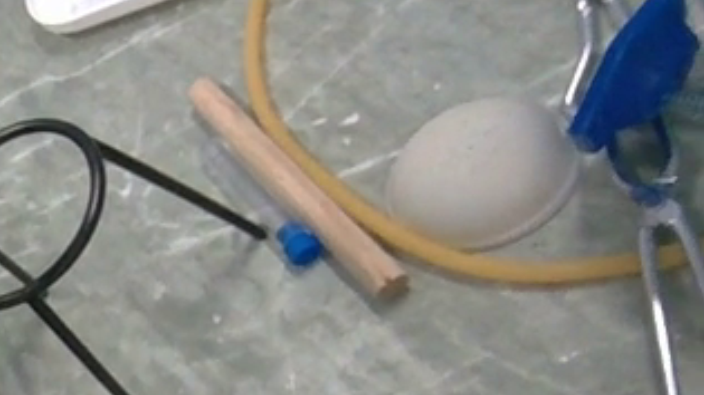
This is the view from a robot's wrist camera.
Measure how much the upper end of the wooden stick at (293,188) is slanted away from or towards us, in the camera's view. Away by 35 degrees
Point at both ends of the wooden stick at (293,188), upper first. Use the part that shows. (191,85) and (399,296)
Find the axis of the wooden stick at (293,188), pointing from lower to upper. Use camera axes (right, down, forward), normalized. (-0.58, -0.61, 0.54)
